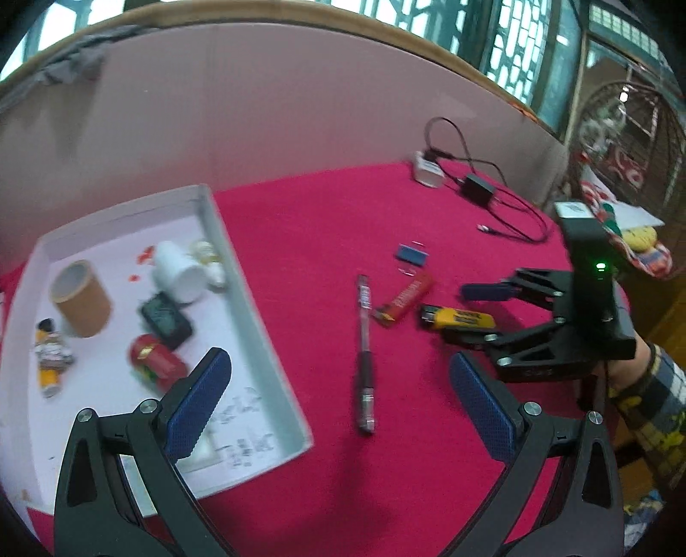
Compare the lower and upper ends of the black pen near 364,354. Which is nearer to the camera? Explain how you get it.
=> Ends: upper 363,274; lower 364,434
Axis, lower to upper (right, down, forward): [0.04, -0.71, 0.71]
Result: the lower end
